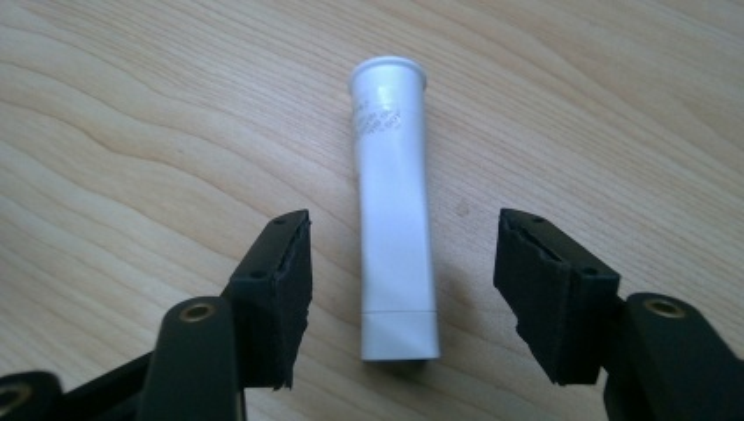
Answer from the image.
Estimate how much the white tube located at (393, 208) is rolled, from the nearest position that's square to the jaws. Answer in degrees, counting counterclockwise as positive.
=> 2
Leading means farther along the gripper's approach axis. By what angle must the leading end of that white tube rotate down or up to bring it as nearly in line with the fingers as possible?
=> Turn it 54° down.
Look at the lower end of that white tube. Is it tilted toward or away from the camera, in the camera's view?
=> Toward.
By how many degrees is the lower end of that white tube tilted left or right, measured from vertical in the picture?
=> 2° right.
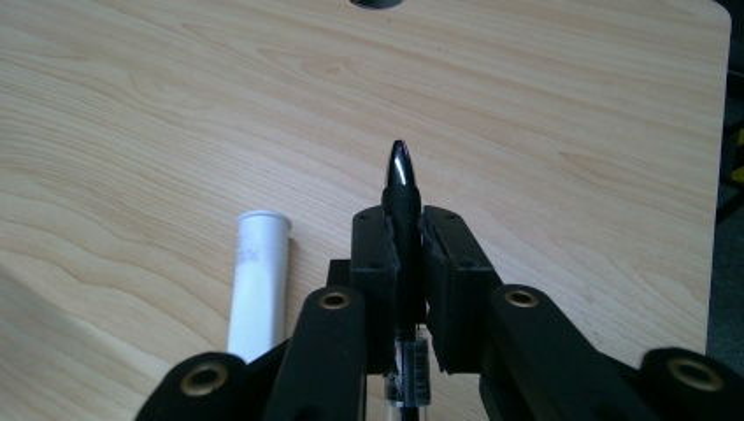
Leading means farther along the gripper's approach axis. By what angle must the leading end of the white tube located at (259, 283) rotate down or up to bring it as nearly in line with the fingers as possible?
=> Turn it 46° down.
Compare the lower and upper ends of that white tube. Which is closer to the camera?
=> Lower.
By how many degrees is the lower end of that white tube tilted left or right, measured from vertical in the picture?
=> 6° left.
